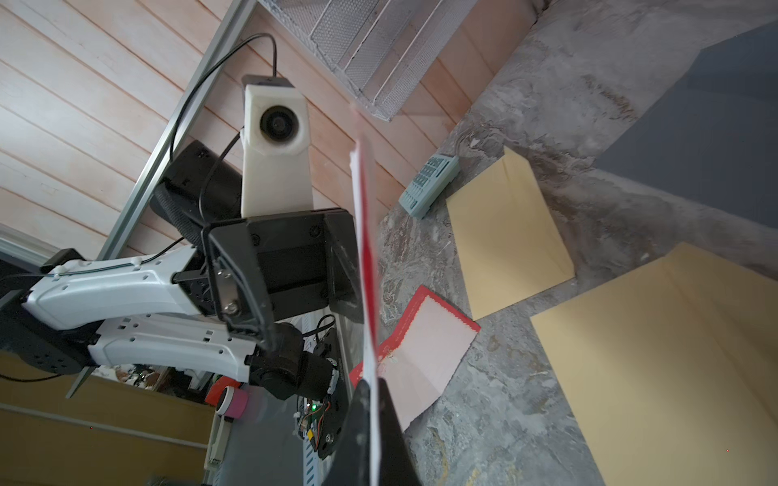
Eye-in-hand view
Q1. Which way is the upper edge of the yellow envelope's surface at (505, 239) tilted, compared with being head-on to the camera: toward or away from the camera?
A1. away

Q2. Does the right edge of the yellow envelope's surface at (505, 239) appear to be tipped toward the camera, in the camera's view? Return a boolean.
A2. true

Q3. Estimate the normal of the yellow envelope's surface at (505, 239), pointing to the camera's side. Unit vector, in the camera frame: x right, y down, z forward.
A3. x=-0.72, y=-0.49, z=-0.49

